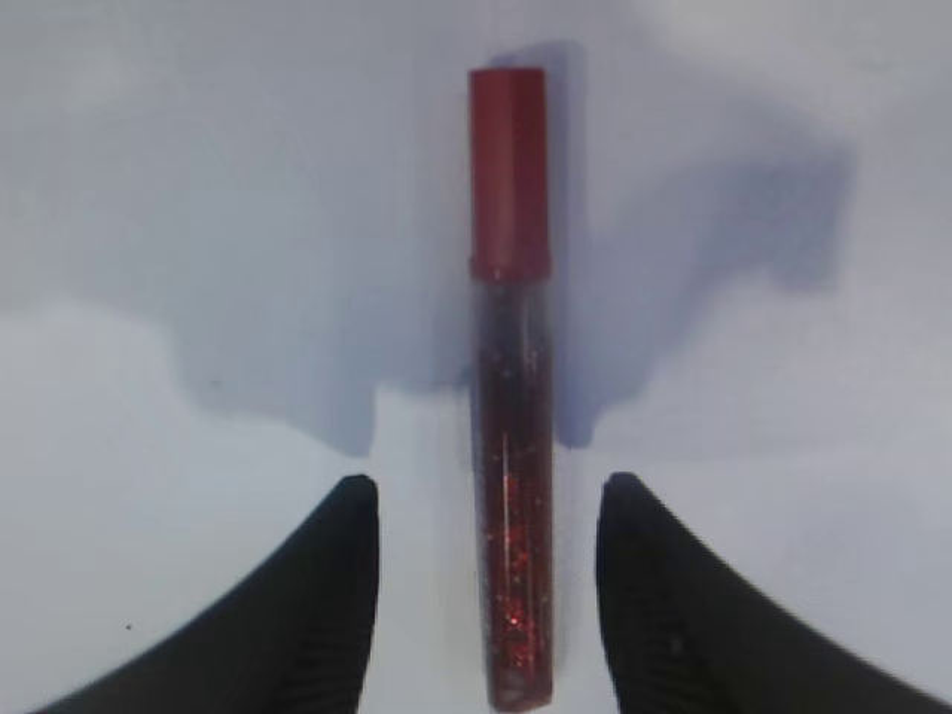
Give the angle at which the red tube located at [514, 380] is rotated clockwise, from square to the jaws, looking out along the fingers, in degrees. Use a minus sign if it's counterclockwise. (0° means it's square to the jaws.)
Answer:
-2
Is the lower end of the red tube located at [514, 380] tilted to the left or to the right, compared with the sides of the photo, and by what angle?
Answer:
right by 1°
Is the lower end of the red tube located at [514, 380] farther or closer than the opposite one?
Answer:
farther
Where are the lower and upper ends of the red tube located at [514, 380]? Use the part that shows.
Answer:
[519, 711] and [509, 69]
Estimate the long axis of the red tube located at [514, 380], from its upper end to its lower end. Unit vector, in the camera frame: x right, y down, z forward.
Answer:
x=0.03, y=0.92, z=0.39
